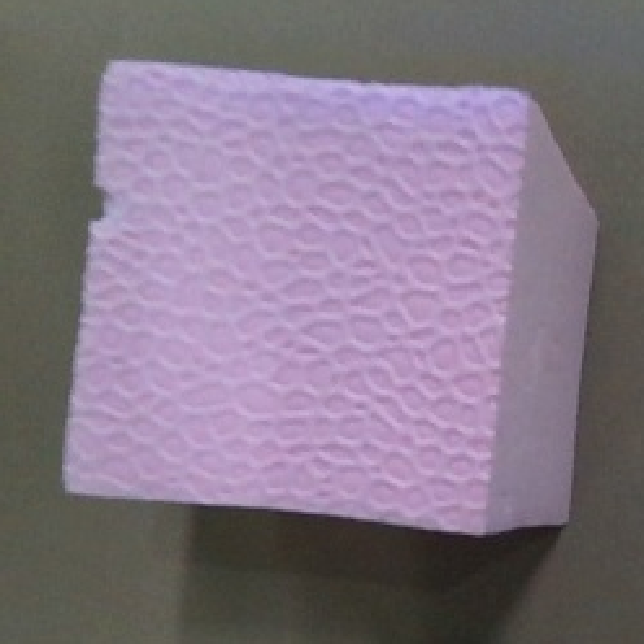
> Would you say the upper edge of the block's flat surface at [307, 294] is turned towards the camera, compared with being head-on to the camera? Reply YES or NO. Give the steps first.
Normal (right, down, forward): (-0.40, -0.19, -0.90)
Result: NO
